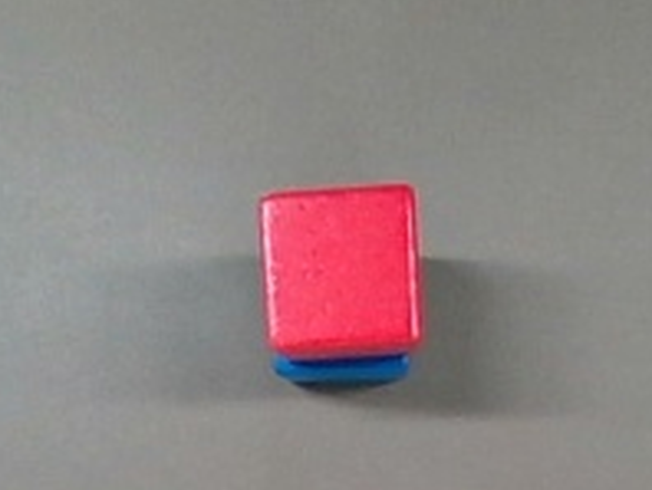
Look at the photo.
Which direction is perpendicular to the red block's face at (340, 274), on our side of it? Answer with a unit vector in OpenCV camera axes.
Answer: x=-0.08, y=-0.11, z=-0.99
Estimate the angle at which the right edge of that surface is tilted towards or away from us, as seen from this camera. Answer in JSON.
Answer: {"direction": "towards", "degrees": 4}
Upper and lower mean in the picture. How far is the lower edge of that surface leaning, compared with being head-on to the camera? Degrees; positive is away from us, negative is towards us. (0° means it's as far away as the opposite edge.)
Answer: -5
